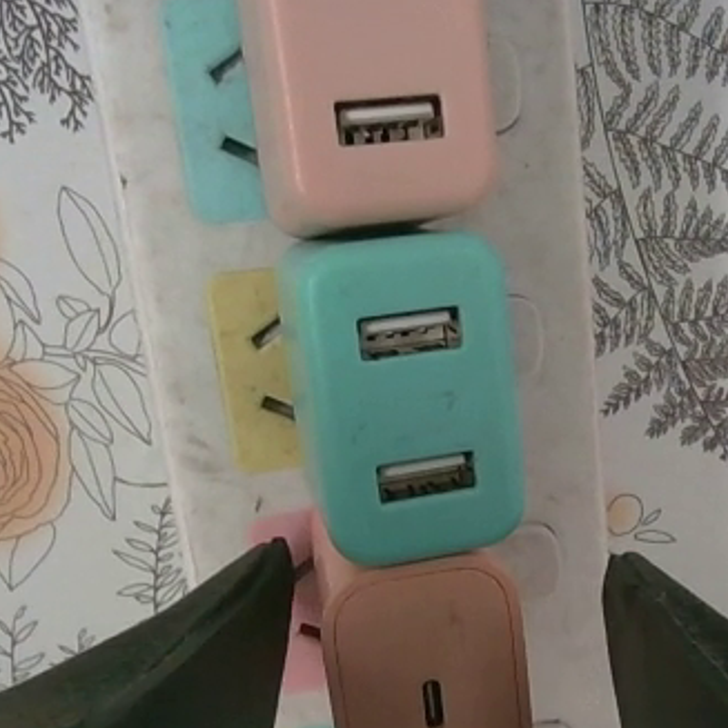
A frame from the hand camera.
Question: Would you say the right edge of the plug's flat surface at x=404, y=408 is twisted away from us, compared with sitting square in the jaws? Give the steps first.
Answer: Normal (right, down, forward): [0.09, 0.12, -0.99]
Line between the fingertips: [0.99, 0.00, -0.11]
Result: yes

